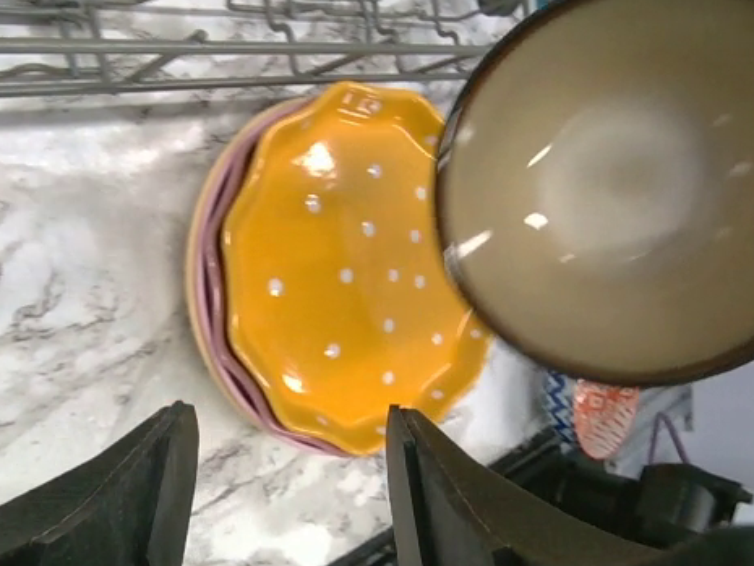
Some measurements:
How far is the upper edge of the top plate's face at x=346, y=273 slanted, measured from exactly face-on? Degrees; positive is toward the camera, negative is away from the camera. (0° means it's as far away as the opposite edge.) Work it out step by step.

Normal (right, down, forward): (0.66, 0.03, -0.75)
Result: 1

